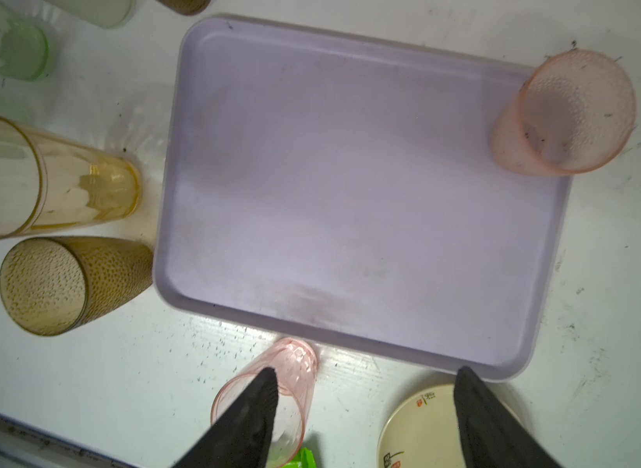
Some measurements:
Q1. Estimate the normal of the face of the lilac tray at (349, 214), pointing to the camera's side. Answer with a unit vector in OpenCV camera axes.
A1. [-0.23, 0.08, -0.97]

